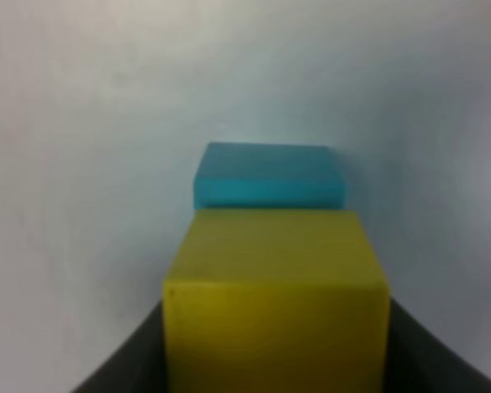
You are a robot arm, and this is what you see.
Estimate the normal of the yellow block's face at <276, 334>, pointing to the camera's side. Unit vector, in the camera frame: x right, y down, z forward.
x=-0.03, y=0.21, z=-0.98

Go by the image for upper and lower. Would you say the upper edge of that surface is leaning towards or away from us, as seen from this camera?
towards us

